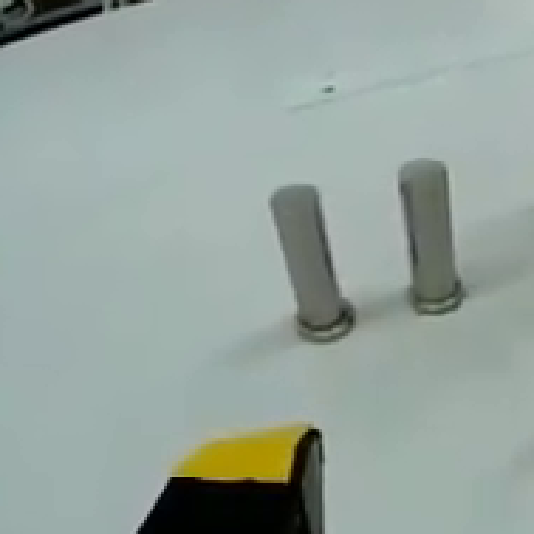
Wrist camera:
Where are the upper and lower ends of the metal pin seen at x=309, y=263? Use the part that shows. x=291, y=185 and x=330, y=340
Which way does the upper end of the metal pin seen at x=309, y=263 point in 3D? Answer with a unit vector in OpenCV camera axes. [-0.23, -0.79, -0.57]
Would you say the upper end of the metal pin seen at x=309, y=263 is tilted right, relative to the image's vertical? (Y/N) N
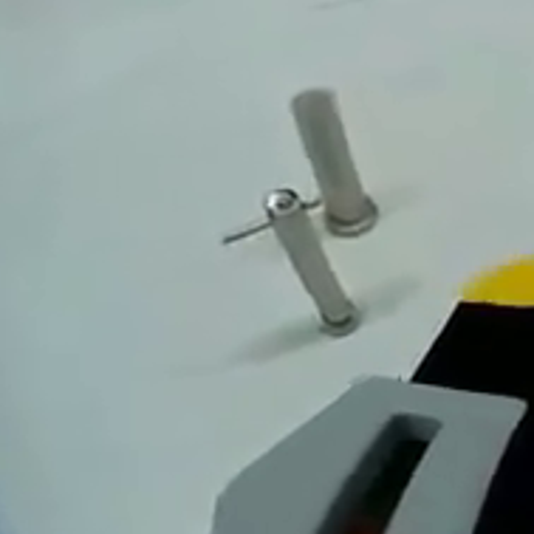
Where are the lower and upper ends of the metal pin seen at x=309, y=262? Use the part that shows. x=348, y=331 and x=275, y=191
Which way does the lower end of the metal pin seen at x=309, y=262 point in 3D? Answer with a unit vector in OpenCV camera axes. [0.36, 0.65, 0.67]
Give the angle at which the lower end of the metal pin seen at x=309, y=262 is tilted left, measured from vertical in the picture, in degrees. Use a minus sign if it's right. -27
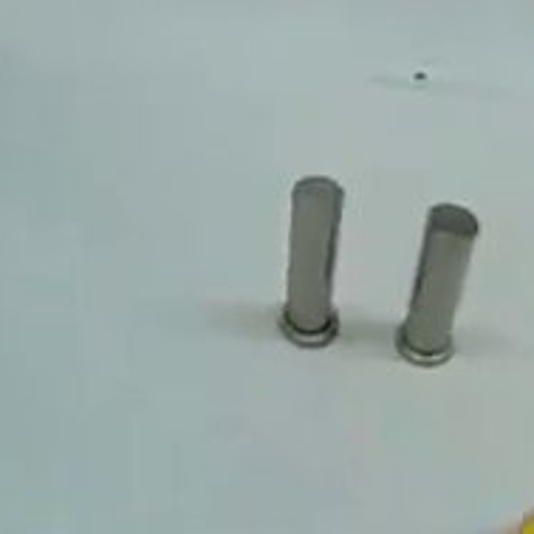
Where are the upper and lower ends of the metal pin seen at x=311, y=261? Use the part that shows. x=321, y=176 and x=306, y=346
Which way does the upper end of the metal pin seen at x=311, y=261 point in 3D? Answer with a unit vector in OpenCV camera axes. [0.03, -0.75, -0.66]
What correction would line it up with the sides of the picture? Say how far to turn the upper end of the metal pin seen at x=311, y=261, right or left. turn it 5° left
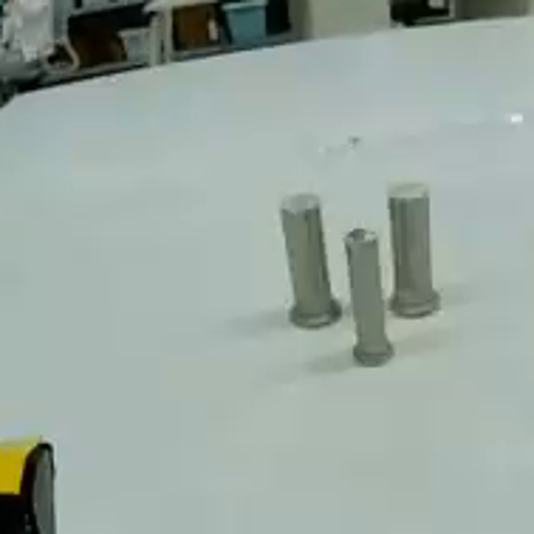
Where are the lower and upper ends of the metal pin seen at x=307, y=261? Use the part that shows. x=315, y=327 and x=299, y=195
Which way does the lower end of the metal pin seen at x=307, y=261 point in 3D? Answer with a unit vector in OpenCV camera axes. [0.13, 0.86, 0.49]
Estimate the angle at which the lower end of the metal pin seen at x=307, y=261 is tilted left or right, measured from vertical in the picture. 7° right
